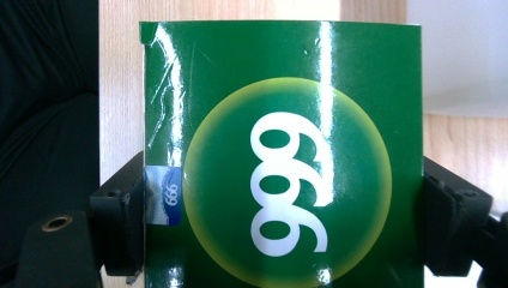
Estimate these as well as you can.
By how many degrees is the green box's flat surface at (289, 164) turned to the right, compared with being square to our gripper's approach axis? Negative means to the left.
1

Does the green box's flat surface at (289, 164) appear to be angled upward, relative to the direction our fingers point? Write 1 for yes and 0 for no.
1

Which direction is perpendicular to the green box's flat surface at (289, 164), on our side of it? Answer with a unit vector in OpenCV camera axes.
[0.02, 0.03, -1.00]

